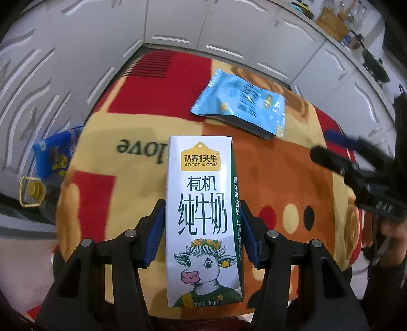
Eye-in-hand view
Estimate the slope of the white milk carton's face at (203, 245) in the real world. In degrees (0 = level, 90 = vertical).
11°
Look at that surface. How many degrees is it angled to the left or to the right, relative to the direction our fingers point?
right by 2°
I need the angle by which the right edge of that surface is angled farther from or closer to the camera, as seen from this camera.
farther by 3°
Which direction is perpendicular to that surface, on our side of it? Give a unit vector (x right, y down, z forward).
[0.06, -0.44, -0.89]
